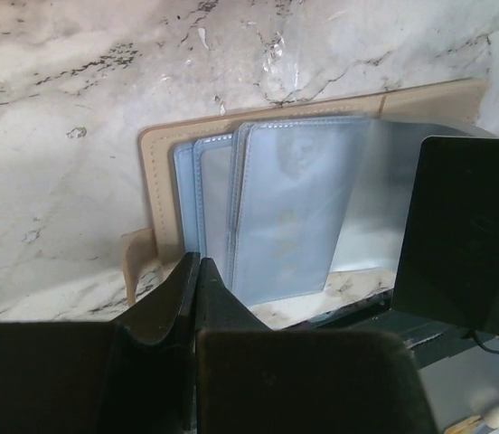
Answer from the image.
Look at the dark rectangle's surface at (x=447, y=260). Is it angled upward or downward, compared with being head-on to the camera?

Downward

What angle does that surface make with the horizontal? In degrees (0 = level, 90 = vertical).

53°

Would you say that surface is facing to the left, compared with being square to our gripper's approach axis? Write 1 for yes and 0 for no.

1

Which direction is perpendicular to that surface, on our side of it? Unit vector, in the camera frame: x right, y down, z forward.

(-0.46, 0.42, -0.79)

